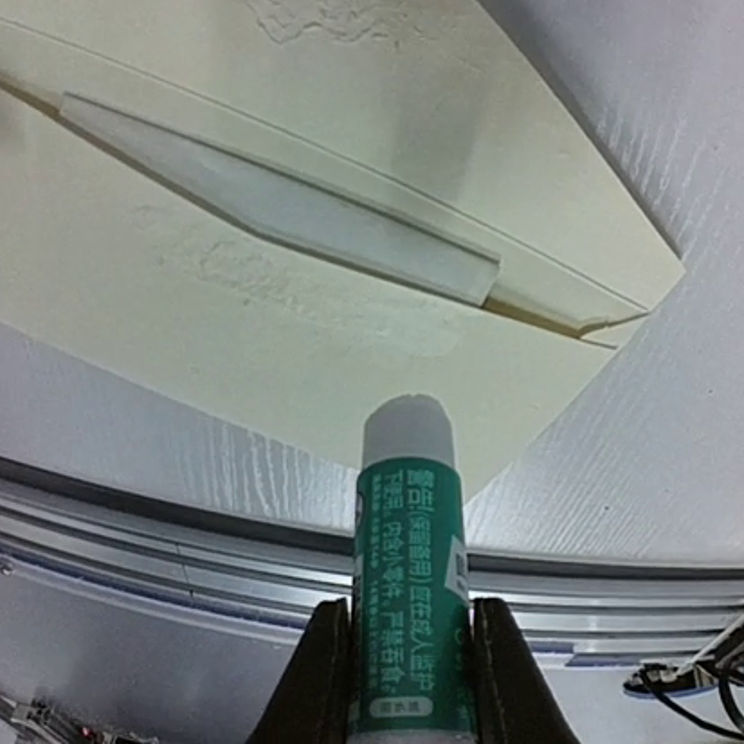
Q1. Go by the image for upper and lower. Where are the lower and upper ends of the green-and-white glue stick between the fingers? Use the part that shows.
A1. 421,743 and 402,397

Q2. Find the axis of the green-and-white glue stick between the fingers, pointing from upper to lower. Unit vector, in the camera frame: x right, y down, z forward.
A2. [0.00, 0.73, -0.68]

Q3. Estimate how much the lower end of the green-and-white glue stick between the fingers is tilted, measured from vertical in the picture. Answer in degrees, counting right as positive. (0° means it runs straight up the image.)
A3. 3

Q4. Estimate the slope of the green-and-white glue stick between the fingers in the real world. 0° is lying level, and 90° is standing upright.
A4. 82 deg

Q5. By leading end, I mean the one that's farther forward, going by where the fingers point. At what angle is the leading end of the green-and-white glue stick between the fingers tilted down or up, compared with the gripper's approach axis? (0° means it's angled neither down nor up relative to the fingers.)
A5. 15 deg up

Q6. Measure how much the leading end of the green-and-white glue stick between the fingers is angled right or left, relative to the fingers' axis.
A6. 3 deg left

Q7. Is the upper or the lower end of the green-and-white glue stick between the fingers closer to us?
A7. Lower

